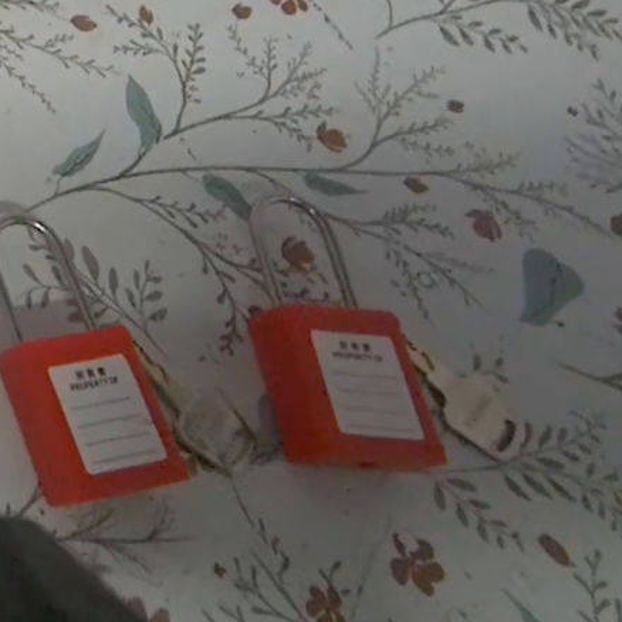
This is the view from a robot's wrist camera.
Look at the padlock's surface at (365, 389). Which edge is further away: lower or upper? the upper edge
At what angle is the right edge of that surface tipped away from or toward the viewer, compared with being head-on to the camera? 40° away from the viewer
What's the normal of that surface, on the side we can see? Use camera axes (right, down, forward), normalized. x=0.60, y=-0.30, z=-0.75
